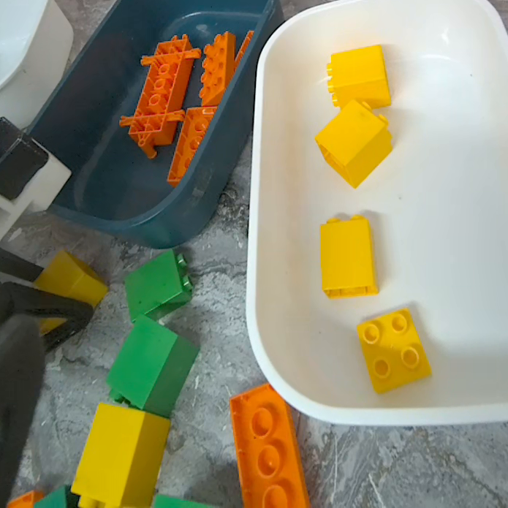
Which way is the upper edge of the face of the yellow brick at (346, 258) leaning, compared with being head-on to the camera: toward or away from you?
away
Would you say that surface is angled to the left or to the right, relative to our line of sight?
left
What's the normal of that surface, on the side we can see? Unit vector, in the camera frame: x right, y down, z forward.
[-0.39, -0.34, -0.85]
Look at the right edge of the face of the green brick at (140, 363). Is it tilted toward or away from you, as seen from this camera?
toward
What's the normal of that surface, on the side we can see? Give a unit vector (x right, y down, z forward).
[-0.35, -0.35, -0.87]
